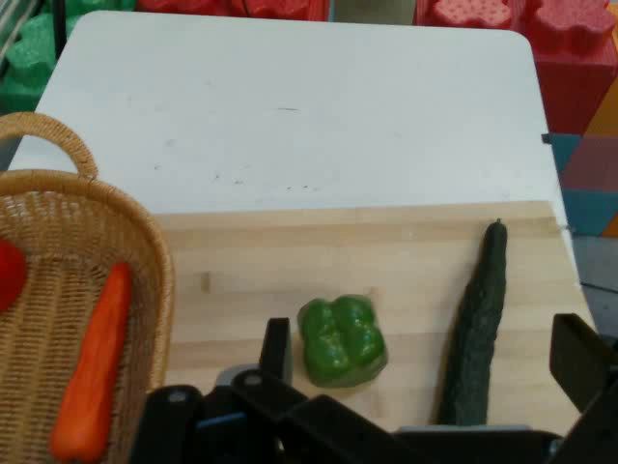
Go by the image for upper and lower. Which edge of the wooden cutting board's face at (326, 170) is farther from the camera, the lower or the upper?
The upper edge.
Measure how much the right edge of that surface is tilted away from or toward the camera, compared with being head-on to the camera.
Away from the camera by 1 degree.
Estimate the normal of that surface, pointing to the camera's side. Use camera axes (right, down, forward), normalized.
(0.00, -0.59, -0.81)
